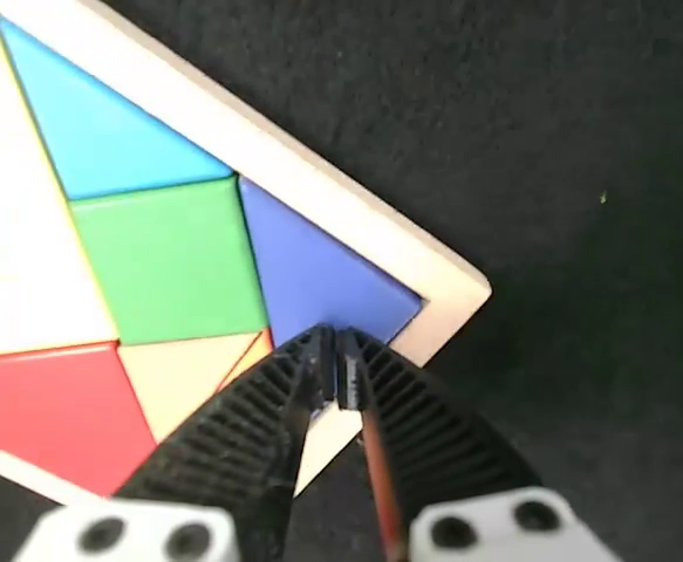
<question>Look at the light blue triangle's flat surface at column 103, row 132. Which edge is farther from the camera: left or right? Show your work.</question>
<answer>Normal (right, down, forward): (-0.07, 0.44, -0.89)
Result: The left edge.</answer>
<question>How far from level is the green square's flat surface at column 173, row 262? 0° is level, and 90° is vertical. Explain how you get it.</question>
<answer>Normal (right, down, forward): (-0.07, 0.43, -0.90)
Up: (-0.08, 0.42, -0.91)
Result: 1°.</answer>
